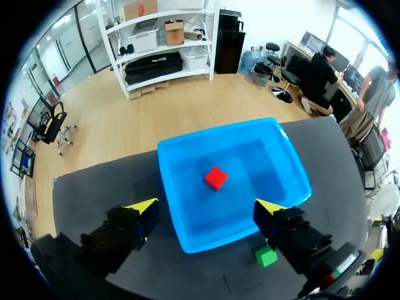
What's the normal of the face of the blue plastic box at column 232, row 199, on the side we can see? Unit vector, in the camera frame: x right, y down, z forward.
(0.03, -0.44, -0.90)
